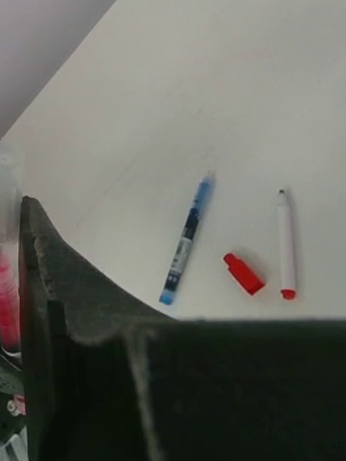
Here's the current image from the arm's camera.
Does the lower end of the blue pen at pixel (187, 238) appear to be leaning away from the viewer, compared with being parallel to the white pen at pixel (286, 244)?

yes

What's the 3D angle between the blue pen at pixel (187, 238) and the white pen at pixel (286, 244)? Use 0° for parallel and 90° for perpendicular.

17°

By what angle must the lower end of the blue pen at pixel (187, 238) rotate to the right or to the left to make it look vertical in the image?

turn it 19° right

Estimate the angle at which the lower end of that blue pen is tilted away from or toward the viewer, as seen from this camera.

16° toward

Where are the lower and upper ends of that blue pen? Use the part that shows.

(164, 304) and (209, 173)

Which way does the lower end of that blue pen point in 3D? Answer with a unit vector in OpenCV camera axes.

[-0.33, 0.91, -0.27]

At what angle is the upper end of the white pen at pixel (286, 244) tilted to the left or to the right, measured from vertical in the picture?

3° left

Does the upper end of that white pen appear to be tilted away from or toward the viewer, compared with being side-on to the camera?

away

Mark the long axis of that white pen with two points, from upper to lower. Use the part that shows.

(283, 190) and (289, 299)

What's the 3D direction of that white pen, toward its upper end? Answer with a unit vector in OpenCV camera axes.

[0.08, -0.90, 0.43]

